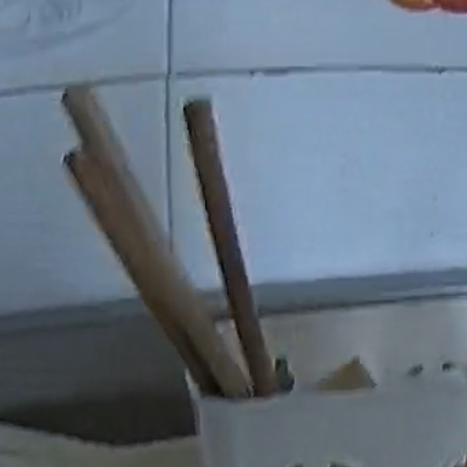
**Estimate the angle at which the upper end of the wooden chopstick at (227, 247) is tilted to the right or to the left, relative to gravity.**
10 degrees left

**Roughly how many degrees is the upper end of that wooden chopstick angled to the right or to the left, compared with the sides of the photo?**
14 degrees left

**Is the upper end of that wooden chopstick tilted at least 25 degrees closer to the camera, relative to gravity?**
No

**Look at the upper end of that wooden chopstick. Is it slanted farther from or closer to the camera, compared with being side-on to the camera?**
Closer

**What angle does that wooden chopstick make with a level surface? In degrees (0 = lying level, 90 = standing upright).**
71 degrees

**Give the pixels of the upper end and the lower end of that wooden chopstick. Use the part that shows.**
(194, 98) and (267, 396)

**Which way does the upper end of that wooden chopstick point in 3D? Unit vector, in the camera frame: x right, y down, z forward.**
(-0.20, -0.81, -0.55)

